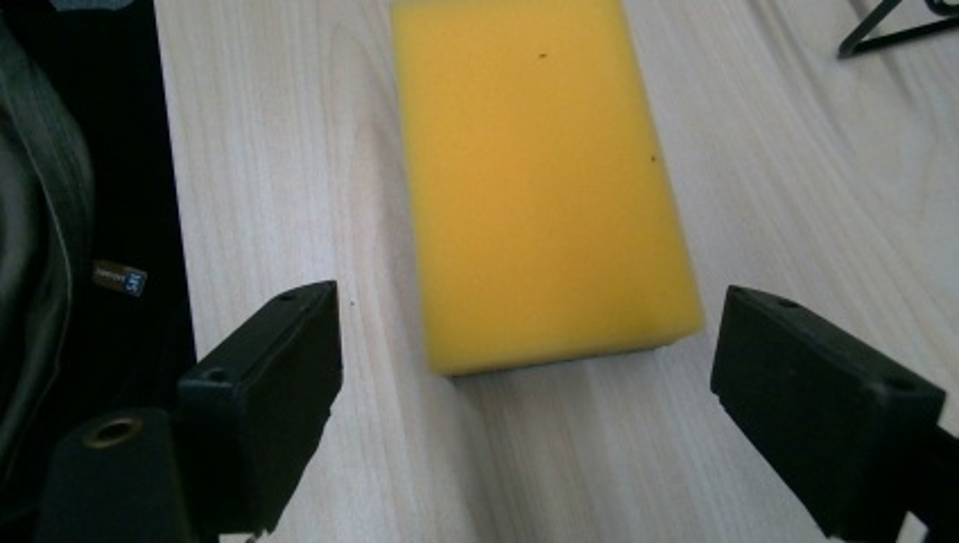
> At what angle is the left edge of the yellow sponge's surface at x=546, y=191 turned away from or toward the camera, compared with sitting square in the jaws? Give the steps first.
Normal (right, down, forward): (-0.04, -0.23, -0.97)
Line between the fingertips: (1.00, 0.01, 0.01)
Result: 3 degrees away
